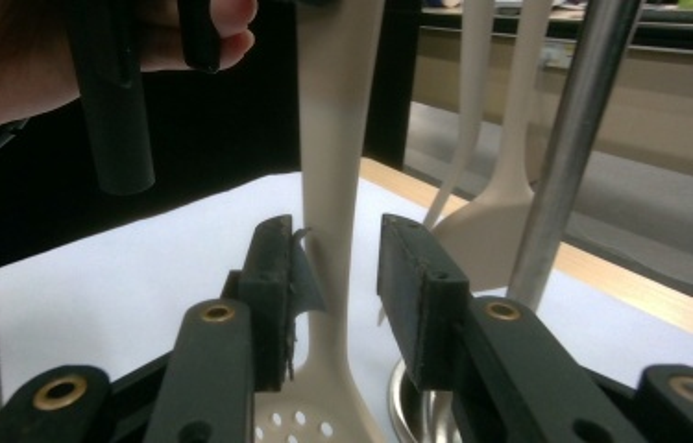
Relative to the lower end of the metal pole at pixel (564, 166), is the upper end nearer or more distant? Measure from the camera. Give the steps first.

Ends: upper (617, 0); lower (521, 305)
Axis, lower to upper (right, down, forward): (0.01, -0.85, -0.52)
Result: nearer

